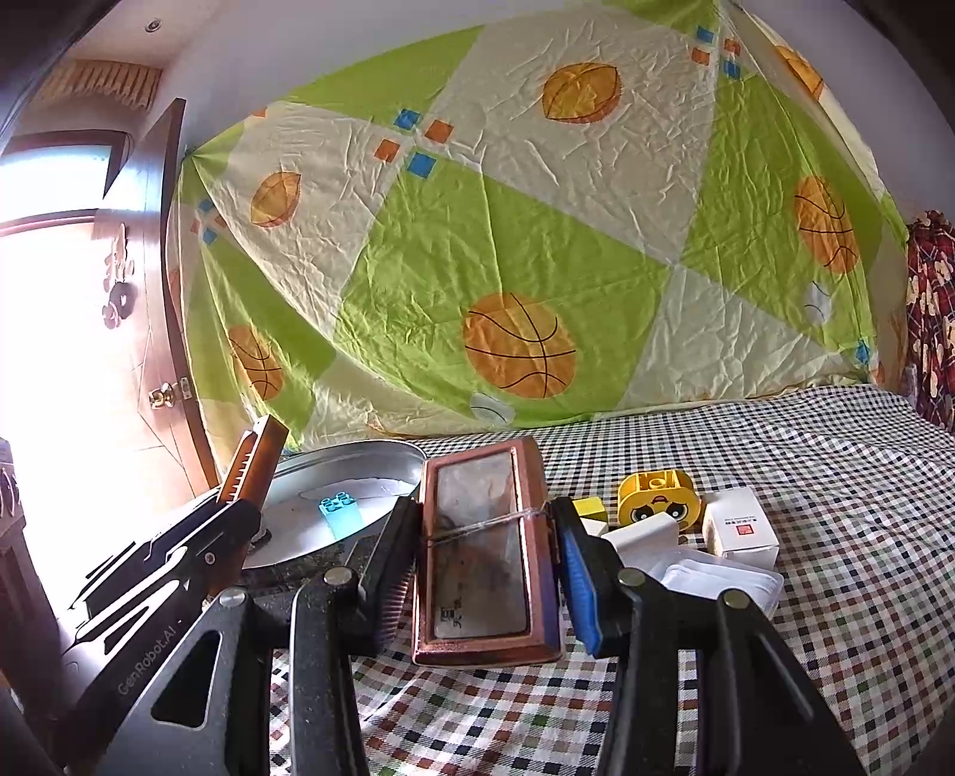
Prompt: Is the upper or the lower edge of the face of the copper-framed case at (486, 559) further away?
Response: the upper edge

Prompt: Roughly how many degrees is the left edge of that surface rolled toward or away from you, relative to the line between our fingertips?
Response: 18° away from me

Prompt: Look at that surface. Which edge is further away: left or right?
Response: the left edge

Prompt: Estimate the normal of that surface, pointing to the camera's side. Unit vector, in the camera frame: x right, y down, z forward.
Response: [-0.32, -0.70, -0.64]

